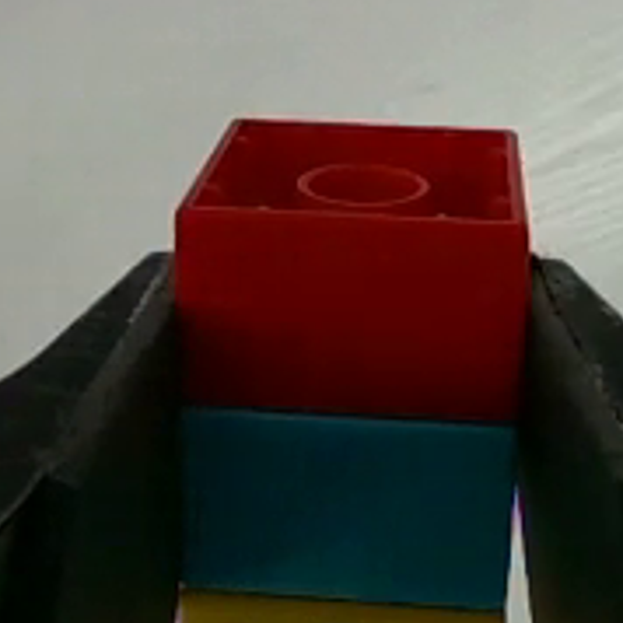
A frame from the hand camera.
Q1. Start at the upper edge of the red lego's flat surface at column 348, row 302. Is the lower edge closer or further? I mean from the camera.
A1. further

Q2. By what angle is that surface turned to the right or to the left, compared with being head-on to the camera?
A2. left by 4 deg

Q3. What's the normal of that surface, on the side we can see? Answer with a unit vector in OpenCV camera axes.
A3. (-0.10, 0.33, -0.94)

